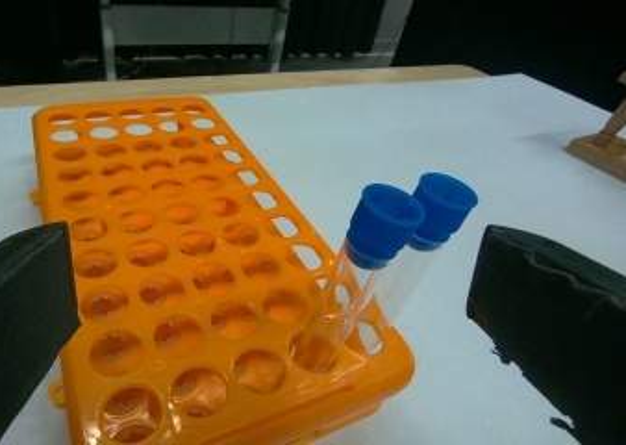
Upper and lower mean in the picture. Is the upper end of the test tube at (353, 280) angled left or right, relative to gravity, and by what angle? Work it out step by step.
Ends: upper (401, 191); lower (306, 369)
Axis, lower to upper (right, down, forward): [0.24, -0.70, -0.67]
Up: [0.24, -0.75, -0.61]
Result: 2° right

